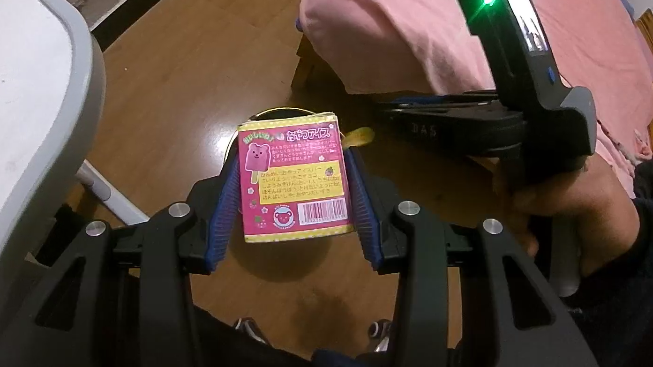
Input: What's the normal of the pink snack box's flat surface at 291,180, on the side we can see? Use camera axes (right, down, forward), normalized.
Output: (0.07, -0.18, -0.98)
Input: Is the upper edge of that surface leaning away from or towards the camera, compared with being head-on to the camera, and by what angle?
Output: 11° away
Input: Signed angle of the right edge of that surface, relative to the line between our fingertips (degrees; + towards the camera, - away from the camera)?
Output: 4
